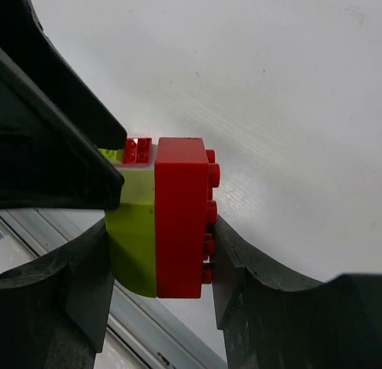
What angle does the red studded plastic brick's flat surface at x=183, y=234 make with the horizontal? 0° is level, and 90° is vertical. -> 37°
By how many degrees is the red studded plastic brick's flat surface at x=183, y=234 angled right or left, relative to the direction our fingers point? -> Left by 2°
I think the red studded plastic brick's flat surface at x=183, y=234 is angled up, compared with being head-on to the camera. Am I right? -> Nope
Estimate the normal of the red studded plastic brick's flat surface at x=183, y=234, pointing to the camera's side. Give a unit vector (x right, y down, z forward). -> [0.01, 0.41, -0.91]
